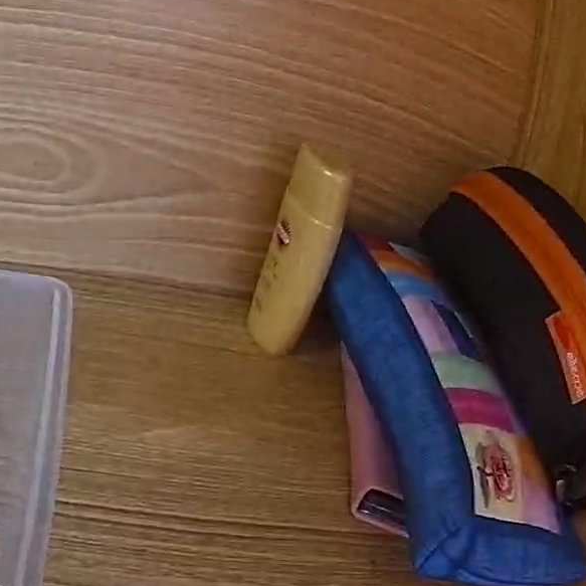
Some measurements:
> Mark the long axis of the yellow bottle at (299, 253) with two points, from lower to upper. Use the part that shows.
(264, 352) and (326, 152)
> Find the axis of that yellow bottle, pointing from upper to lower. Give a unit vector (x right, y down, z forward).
x=-0.34, y=0.83, z=0.44
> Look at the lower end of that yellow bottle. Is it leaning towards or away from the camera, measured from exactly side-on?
Away.
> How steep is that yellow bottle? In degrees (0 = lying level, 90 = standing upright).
88°.
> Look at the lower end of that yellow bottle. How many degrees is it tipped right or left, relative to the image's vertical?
17° left.
